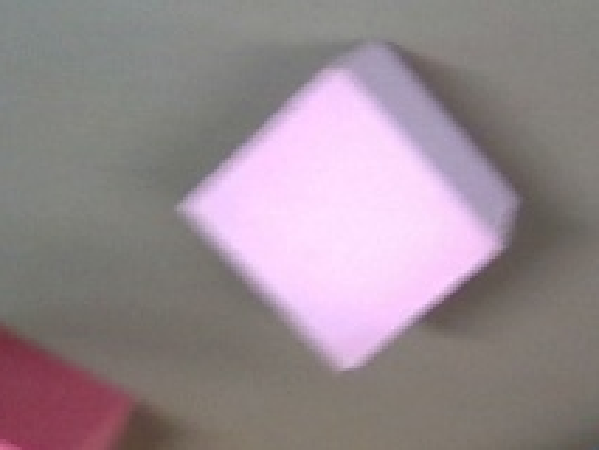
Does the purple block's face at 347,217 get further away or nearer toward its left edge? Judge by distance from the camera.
further away
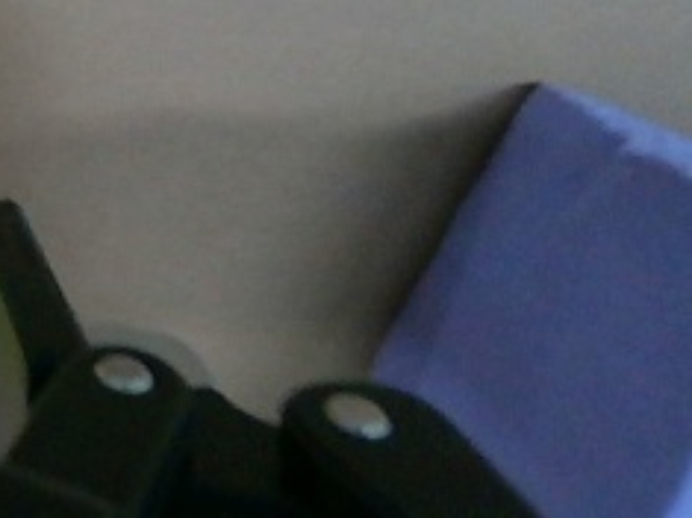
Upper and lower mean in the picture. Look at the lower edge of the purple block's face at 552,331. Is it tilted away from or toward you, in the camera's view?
toward
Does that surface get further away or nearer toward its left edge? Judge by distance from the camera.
further away
